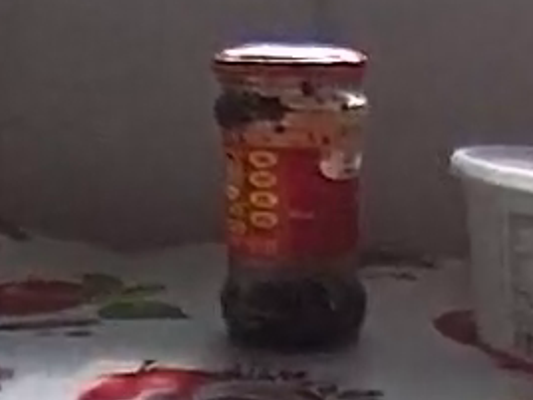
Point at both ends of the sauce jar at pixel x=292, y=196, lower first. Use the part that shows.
x=290, y=352 and x=294, y=42
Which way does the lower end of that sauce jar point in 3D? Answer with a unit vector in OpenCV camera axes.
(-0.01, 0.98, 0.18)
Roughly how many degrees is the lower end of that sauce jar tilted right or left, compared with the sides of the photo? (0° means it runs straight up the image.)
Left by 1°.
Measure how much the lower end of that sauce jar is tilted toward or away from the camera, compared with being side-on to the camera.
Away from the camera by 11°.
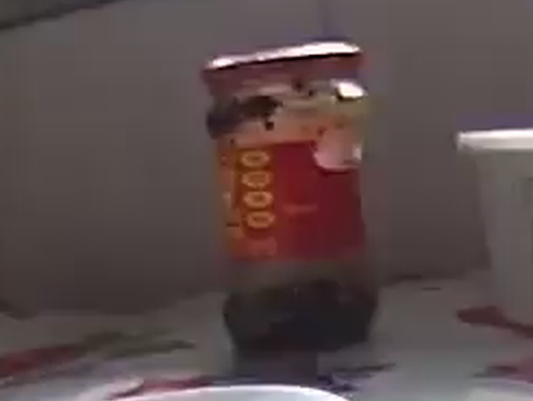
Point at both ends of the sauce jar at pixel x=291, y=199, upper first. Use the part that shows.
x=283, y=48 and x=302, y=353
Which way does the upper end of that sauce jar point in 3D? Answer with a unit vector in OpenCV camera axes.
(-0.10, -0.99, -0.08)
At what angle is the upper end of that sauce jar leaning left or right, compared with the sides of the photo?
Left by 4°.
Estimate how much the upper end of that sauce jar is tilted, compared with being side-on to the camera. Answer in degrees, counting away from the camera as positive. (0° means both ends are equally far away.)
-5
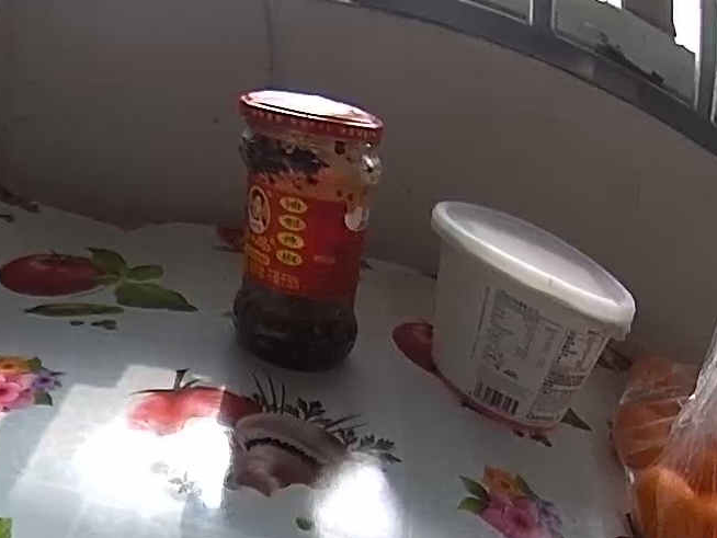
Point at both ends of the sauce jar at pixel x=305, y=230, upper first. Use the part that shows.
x=307, y=94 and x=293, y=369
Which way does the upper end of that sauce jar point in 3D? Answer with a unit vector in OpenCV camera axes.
(0.17, -0.92, -0.35)
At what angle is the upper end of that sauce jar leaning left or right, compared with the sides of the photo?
Right by 3°.
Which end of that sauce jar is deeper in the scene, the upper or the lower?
The lower end.
